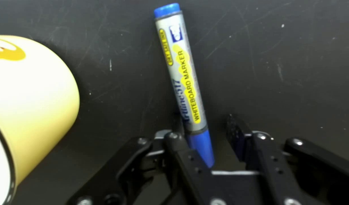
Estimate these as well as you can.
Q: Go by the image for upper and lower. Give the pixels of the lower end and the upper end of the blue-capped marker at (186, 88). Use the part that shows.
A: (207, 168) and (165, 5)
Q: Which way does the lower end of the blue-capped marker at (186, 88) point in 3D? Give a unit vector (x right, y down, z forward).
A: x=0.26, y=0.90, z=0.36
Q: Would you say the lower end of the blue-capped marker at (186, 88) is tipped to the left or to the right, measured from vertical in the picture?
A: to the right
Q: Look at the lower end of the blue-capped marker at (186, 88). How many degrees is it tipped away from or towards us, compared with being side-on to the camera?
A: away from us by 21°
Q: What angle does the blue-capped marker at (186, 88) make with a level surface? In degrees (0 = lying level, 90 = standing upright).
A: 1°
